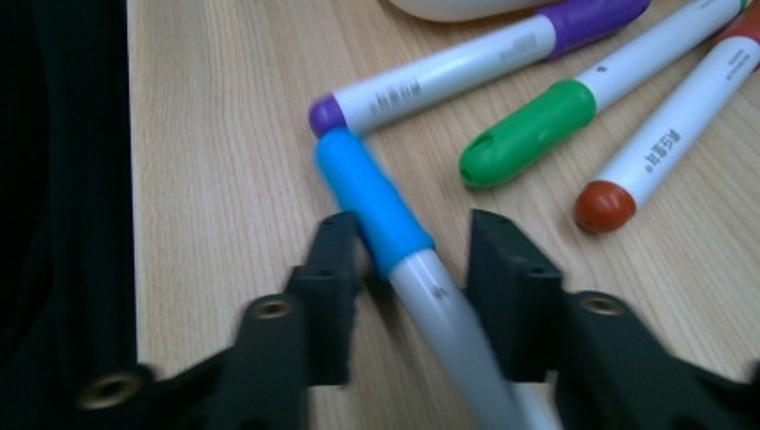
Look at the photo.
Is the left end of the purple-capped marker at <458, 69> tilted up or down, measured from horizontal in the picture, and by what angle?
20 degrees down
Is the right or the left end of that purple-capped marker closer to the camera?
the left end
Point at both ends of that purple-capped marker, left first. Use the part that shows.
<310, 123> and <647, 0>
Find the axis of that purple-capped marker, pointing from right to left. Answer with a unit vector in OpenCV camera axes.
(-0.92, 0.38, -0.14)
